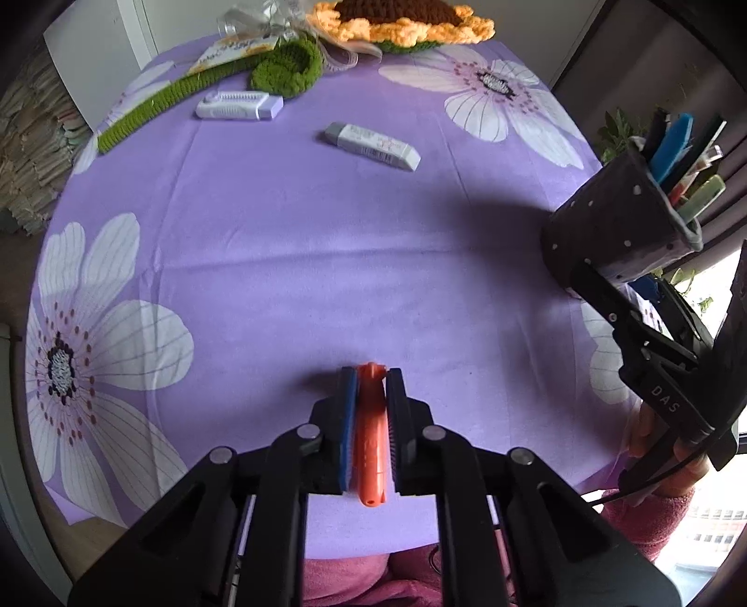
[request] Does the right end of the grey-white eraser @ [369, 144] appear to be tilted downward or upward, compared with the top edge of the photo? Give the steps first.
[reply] Ends: right [418, 163]; left [318, 129]
Result: Downward
